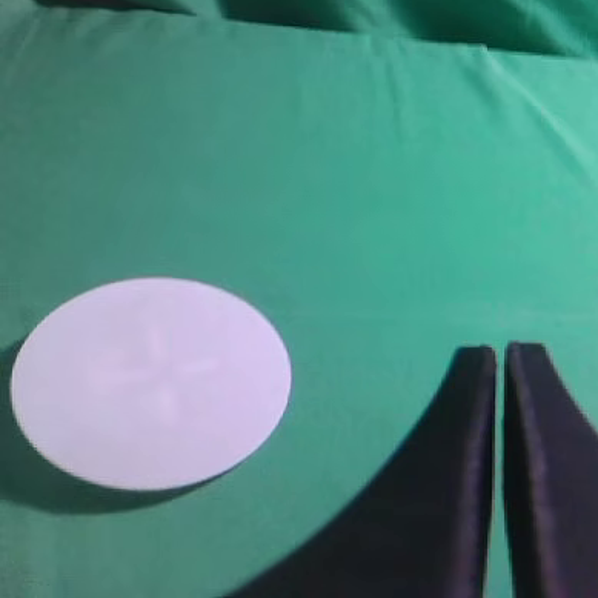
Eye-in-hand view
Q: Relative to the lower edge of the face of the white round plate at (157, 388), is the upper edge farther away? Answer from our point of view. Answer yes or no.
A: yes
